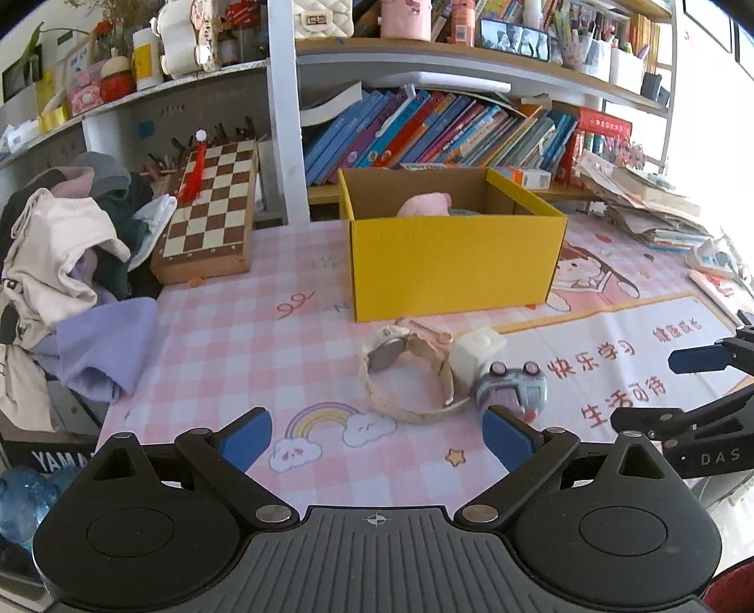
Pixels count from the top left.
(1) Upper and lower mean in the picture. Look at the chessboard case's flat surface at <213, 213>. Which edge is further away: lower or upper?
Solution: Upper
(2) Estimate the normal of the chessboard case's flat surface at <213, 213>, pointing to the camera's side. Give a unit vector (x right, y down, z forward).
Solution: [0.07, -0.48, -0.87]
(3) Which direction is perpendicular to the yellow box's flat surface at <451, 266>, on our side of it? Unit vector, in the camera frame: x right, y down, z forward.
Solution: [0.15, 0.59, -0.79]
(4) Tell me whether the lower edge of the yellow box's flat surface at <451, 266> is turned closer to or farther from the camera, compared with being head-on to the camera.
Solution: Farther
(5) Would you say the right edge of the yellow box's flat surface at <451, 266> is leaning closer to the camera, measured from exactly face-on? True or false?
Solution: False
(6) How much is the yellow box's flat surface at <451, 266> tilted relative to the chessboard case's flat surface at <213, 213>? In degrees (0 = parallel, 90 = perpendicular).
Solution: 65°
